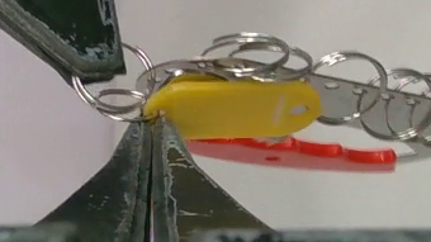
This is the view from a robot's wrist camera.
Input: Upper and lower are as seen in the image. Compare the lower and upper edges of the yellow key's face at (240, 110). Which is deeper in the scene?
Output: lower
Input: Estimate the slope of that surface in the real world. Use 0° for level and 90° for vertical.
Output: 85°
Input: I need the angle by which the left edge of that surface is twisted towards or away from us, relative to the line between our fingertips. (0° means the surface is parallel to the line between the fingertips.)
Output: towards by 12°
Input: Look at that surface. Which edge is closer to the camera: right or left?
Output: left
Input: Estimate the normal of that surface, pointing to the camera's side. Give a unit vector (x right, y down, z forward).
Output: x=0.29, y=0.60, z=-0.74
